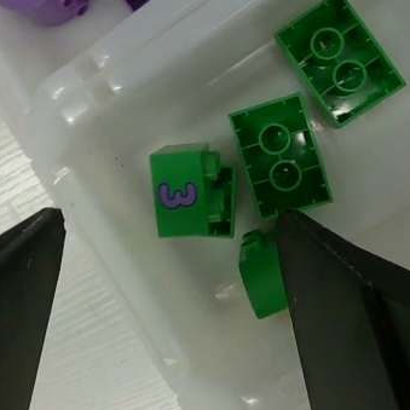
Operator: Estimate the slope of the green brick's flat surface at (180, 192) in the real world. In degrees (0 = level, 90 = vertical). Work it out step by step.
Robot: Normal (right, down, forward): [-0.17, 0.21, -0.96]
Up: [-0.10, 0.16, -0.98]
Result: 5°.
